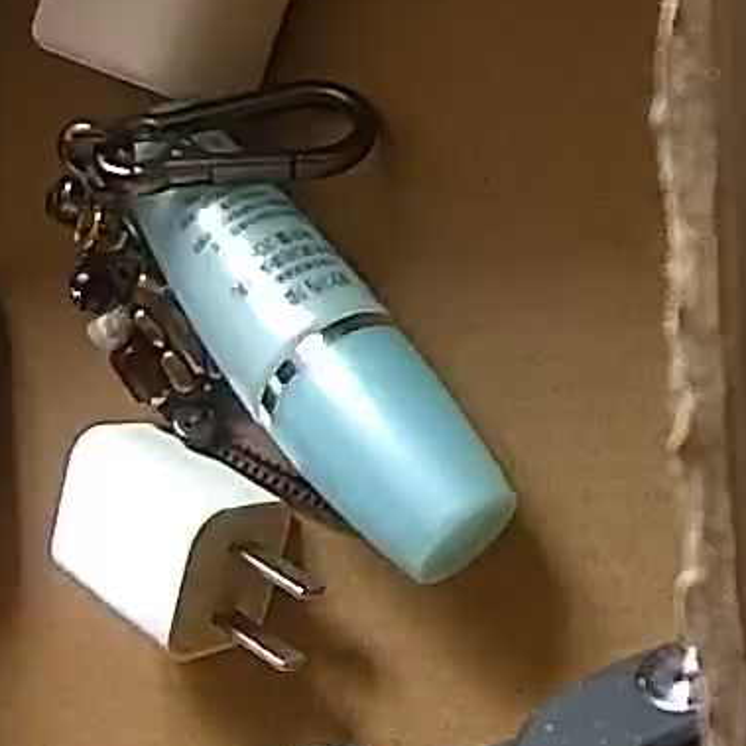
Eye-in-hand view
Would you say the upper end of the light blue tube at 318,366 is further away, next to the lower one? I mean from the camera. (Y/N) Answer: Y
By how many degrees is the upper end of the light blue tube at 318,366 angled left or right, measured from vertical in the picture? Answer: 38 degrees left
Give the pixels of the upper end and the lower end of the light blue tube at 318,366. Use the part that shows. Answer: 173,165 and 477,556
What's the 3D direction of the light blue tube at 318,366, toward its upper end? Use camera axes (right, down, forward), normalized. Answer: (-0.59, -0.71, 0.37)
